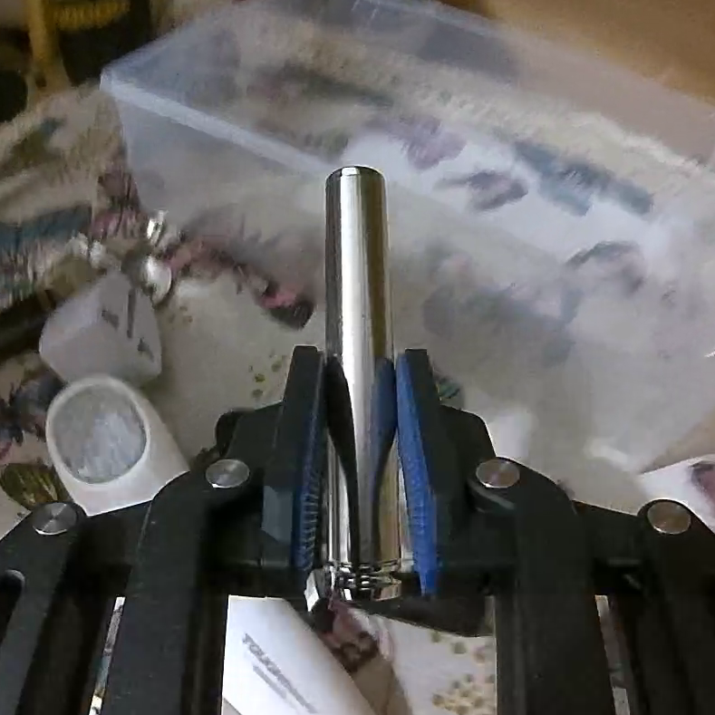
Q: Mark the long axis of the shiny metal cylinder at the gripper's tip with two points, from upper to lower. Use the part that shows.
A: [355, 167] and [366, 602]
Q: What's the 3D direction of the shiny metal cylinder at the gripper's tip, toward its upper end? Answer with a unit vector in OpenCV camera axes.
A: [-0.02, -0.94, 0.33]
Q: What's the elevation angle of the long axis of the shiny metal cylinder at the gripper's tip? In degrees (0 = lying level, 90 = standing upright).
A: 13°.
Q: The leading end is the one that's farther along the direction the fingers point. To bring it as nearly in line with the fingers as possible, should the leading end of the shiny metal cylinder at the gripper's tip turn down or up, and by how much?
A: Turn it down by 43°.
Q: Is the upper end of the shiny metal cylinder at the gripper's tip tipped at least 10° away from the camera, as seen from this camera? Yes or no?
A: Yes.
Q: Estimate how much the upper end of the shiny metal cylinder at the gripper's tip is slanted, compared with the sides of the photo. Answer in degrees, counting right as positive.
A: -1
